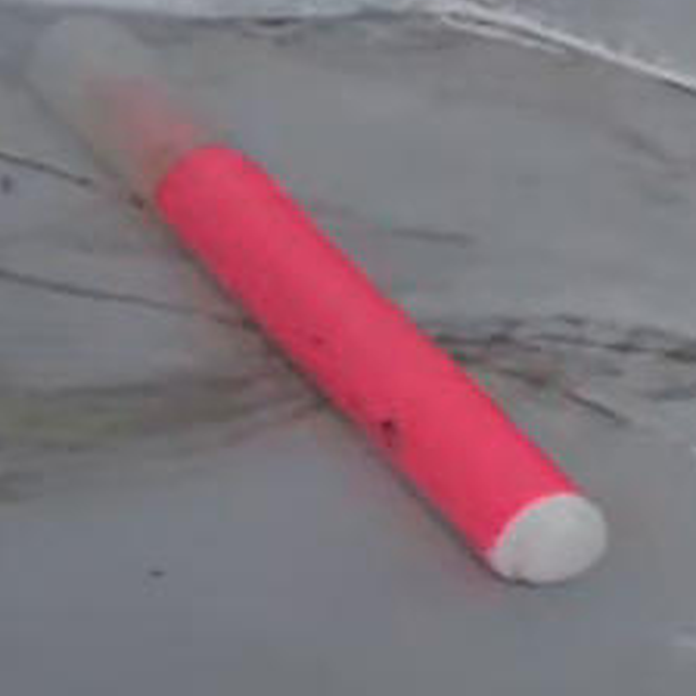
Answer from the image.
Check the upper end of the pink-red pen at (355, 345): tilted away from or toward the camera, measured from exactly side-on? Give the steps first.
Ends: upper (104, 88); lower (579, 575)
Axis, lower to upper (right, down, forward): [-0.43, -0.59, 0.69]
Result: away from the camera
